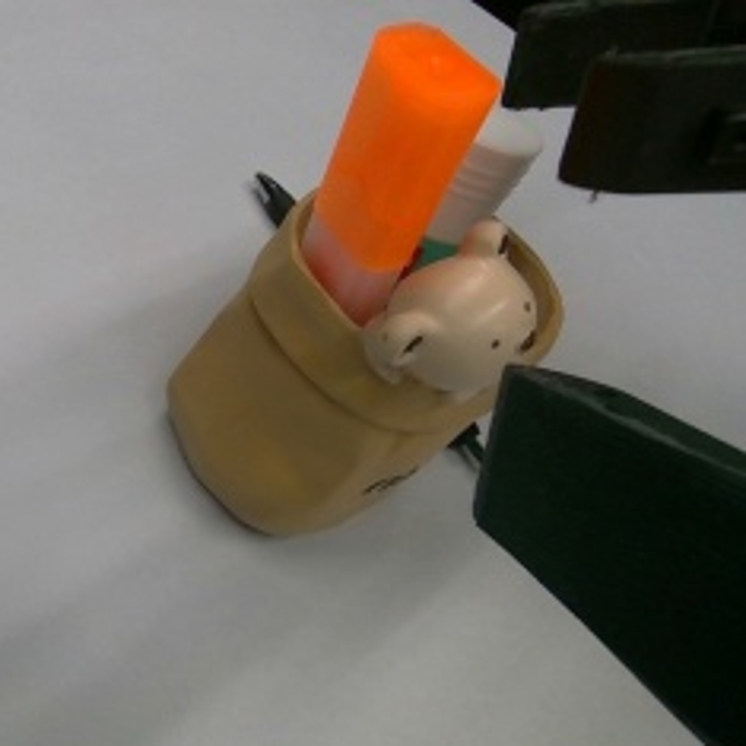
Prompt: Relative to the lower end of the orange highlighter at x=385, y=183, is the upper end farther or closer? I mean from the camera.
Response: Closer.

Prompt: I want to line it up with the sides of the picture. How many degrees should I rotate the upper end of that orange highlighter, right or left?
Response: Turn it 22 degrees left.

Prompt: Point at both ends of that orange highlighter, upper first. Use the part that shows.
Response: x=446, y=28 and x=332, y=317

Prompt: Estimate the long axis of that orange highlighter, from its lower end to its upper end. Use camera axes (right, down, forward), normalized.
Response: (0.30, -0.64, -0.71)

